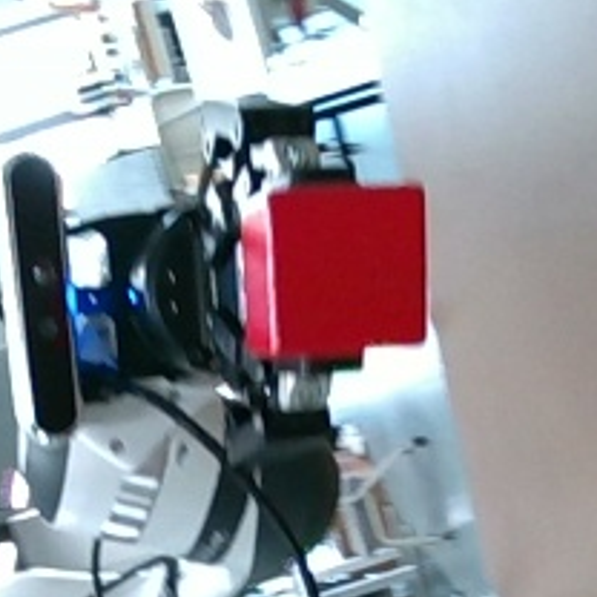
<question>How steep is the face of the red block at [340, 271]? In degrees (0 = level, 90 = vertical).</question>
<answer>88 deg.</answer>
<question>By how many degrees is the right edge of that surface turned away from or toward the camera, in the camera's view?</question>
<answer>Away by 13 deg.</answer>
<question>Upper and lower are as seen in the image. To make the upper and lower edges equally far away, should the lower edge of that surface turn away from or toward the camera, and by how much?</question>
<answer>Turn it toward the camera by 5 deg.</answer>
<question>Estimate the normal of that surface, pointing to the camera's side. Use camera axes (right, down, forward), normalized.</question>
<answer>[0.19, 0.10, -0.98]</answer>
